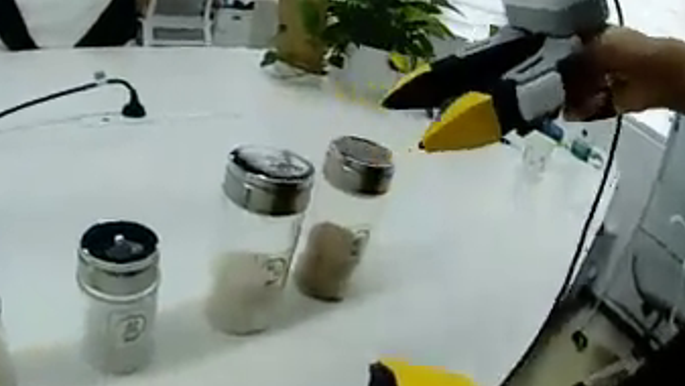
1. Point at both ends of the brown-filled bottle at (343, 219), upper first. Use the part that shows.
(367, 138) and (315, 299)
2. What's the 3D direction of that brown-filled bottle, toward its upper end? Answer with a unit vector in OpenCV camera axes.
x=0.27, y=-0.89, z=-0.36
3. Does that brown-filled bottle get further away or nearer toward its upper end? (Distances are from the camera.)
Nearer.
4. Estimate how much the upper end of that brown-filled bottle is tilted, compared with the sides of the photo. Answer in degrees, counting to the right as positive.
18
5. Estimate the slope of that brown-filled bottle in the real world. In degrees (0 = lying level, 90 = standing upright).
87 degrees.
